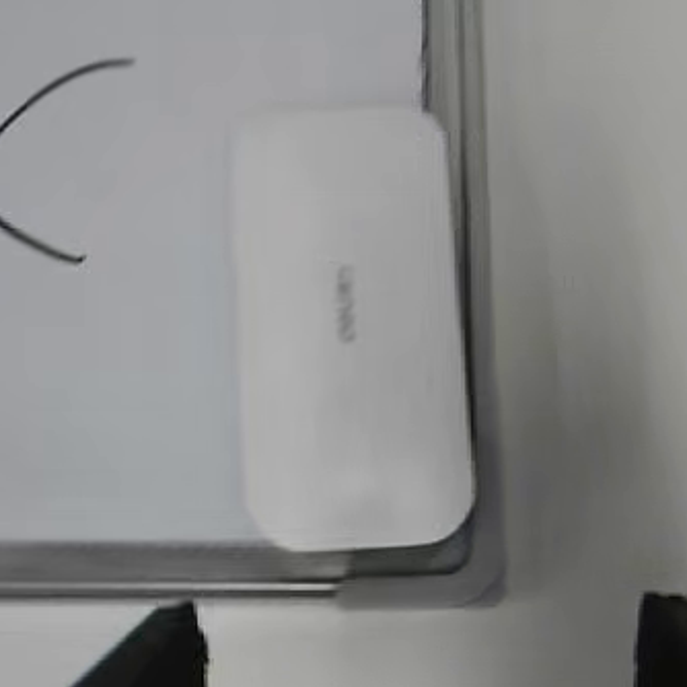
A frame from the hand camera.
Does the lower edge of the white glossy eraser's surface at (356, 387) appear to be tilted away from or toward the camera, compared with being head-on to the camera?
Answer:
Toward.
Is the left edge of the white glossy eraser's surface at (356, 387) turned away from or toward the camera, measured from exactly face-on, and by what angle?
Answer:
Away by 9 degrees.
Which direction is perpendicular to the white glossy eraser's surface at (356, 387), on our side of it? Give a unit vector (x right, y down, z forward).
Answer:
x=-0.15, y=-0.32, z=-0.94
